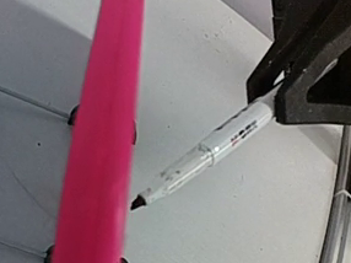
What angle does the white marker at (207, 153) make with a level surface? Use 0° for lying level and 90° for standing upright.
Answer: 21°
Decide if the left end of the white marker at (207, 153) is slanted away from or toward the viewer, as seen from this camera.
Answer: toward
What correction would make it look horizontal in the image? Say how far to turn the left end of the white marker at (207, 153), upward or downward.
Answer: turn it up by 37°
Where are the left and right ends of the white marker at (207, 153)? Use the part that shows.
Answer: (131, 209) and (281, 96)
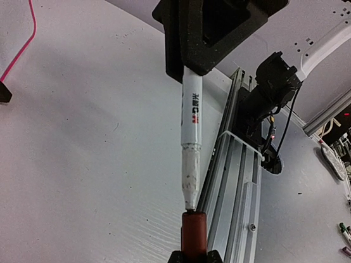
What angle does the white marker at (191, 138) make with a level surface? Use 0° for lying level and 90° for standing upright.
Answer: 25°
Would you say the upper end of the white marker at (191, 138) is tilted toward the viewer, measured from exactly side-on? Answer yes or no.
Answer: no
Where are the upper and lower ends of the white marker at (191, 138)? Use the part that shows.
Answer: (192, 66) and (190, 210)
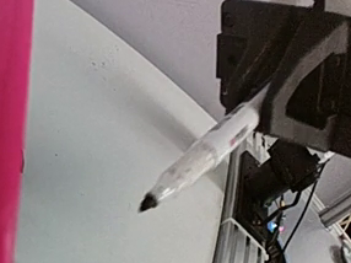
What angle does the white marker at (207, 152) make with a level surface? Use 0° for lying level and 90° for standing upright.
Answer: 15°
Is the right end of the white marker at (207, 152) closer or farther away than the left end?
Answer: farther away
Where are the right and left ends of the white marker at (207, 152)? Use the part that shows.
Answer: (273, 92) and (139, 209)
